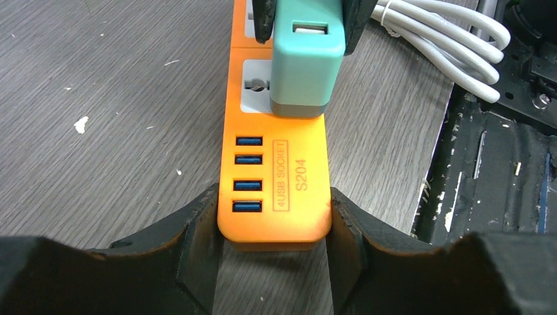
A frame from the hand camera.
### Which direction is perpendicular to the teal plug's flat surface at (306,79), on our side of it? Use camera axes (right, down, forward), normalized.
x=0.00, y=0.90, z=-0.44

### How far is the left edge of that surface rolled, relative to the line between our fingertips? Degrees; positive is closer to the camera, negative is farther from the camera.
0

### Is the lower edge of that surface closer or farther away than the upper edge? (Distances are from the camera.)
farther away

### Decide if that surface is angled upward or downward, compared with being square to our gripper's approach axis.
downward

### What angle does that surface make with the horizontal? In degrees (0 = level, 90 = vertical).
88 degrees

